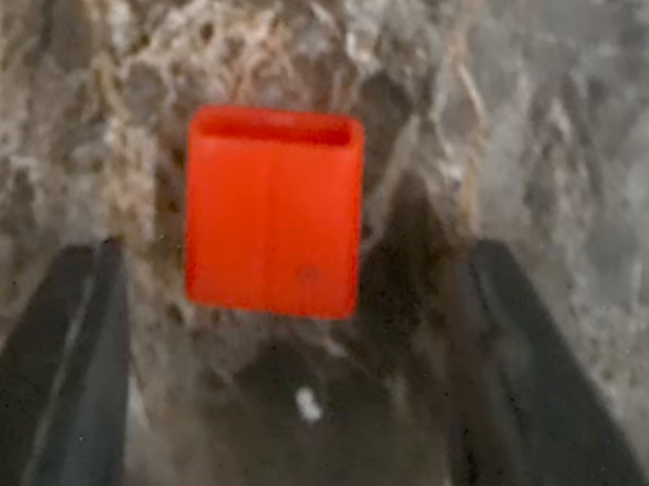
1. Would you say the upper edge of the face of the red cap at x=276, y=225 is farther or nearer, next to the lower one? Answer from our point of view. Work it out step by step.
Normal (right, down, forward): x=-0.06, y=0.48, z=-0.88
Result: Nearer
